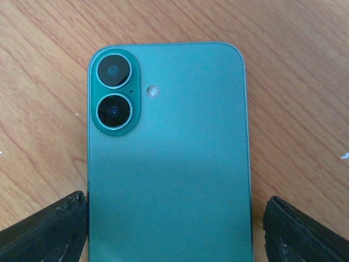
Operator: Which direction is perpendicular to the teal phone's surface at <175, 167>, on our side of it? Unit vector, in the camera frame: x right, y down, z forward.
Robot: (-0.01, -0.07, -1.00)
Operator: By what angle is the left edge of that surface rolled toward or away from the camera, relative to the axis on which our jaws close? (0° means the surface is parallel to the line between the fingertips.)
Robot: Toward the camera by 1 deg.
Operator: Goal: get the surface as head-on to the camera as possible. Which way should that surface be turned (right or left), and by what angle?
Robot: 0 deg.
